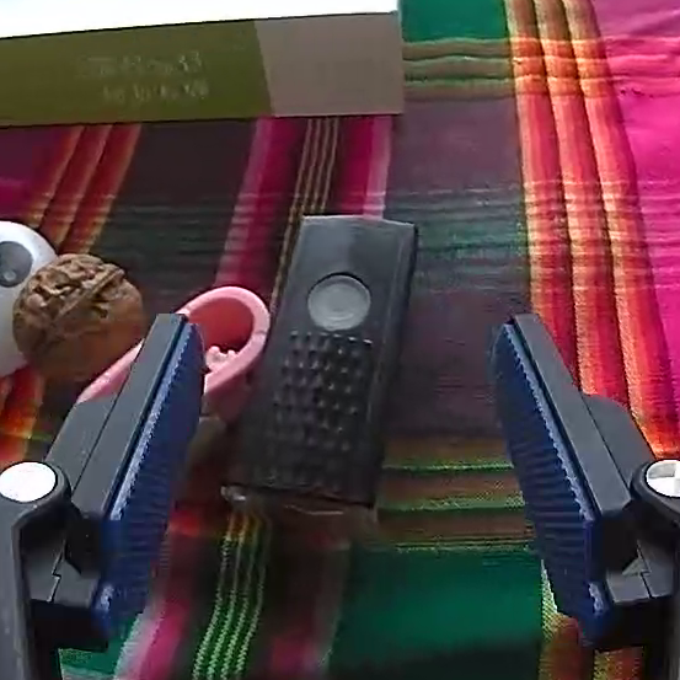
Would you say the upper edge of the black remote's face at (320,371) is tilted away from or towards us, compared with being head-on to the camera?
Away
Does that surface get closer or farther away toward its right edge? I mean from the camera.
Closer
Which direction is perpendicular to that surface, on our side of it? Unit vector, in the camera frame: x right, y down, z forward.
x=-0.15, y=-0.54, z=-0.83
